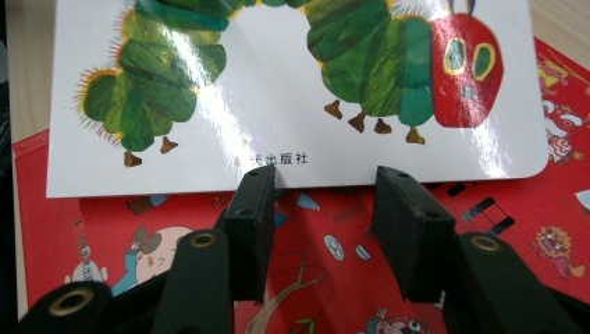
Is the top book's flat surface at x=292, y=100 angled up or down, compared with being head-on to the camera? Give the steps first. Normal (right, down, forward): x=-0.03, y=-0.08, z=-1.00
Result: Up
